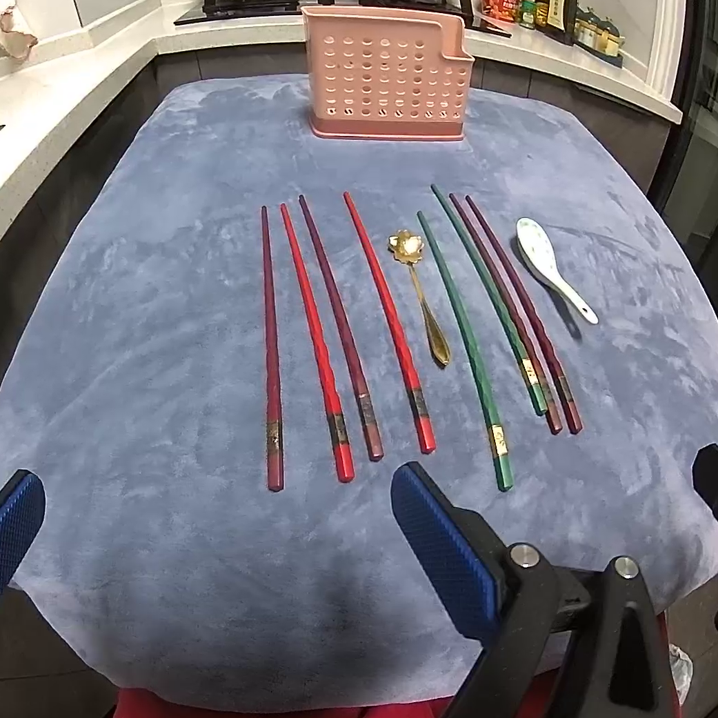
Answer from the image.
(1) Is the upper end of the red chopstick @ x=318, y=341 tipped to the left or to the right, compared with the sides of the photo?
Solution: Left.
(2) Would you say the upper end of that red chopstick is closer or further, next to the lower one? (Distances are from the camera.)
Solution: Further.
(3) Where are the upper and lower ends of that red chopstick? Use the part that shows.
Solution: x=282, y=203 and x=347, y=481
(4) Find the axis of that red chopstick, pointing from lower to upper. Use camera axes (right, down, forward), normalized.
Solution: [-0.24, -0.82, 0.52]
